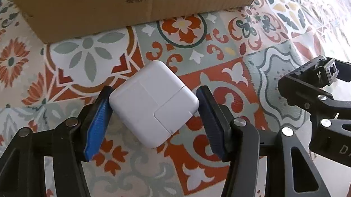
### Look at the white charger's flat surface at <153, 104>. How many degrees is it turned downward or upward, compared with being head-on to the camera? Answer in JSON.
{"direction": "up", "degrees": 2}

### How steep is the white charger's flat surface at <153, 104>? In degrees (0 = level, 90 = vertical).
8°

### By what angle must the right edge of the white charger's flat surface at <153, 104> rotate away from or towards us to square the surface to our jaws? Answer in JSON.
{"turn": "none", "degrees": 0}

